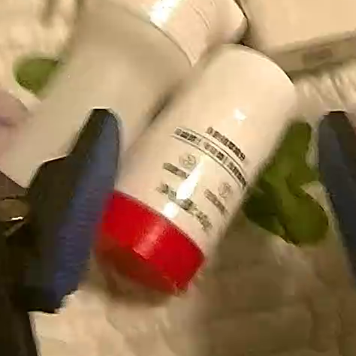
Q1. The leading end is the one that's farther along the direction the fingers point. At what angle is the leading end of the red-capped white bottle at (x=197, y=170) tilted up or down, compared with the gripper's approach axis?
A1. 28 degrees up.

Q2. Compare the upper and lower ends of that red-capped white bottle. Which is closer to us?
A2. Lower.

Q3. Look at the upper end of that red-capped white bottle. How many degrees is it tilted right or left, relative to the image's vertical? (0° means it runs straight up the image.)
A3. 30 degrees right.

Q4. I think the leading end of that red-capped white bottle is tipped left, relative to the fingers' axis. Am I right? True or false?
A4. False.

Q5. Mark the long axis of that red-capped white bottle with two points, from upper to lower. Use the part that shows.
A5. (x=262, y=54) and (x=128, y=283)

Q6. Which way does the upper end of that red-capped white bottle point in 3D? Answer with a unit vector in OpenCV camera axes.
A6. (0.48, -0.80, 0.35)

